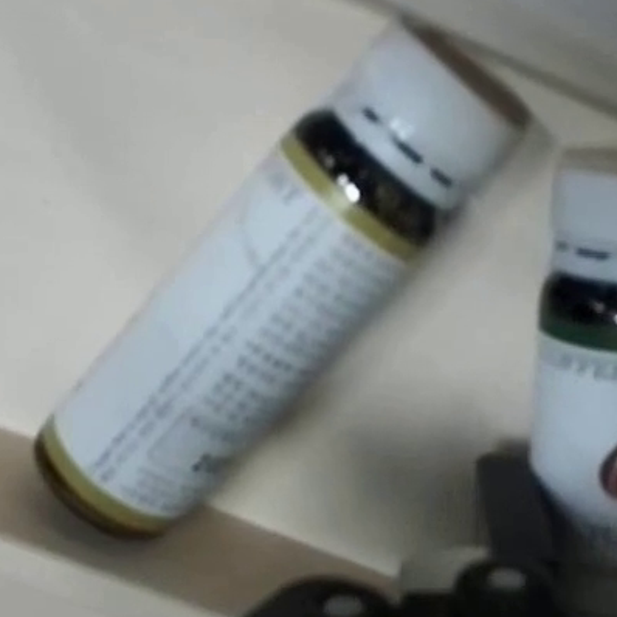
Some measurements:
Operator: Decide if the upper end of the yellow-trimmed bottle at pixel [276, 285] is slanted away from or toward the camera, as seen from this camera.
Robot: toward
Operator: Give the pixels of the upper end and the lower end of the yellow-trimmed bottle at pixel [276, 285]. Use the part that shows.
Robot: [475, 57] and [79, 512]
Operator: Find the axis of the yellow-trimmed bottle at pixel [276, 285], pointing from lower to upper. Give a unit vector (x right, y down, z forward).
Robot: (0.64, -0.73, -0.24)
